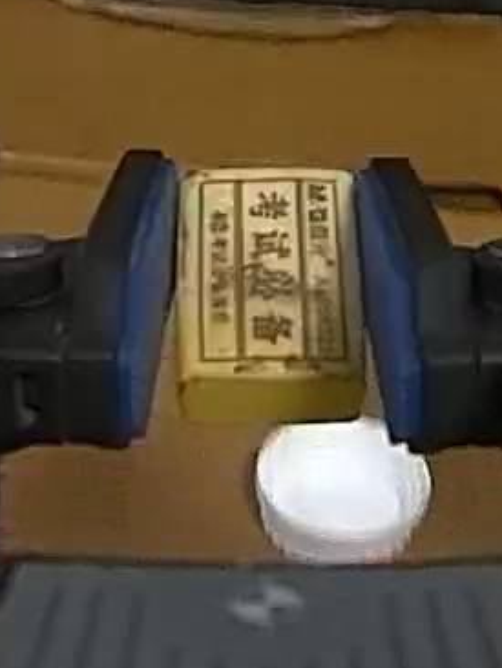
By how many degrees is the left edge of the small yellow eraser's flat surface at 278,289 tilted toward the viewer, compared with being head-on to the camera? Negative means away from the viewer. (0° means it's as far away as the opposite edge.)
-7

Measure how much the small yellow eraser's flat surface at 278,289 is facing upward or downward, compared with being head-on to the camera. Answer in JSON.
{"direction": "up", "degrees": 23}

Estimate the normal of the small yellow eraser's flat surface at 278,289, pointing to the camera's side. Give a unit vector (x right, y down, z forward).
[-0.13, -0.36, -0.92]

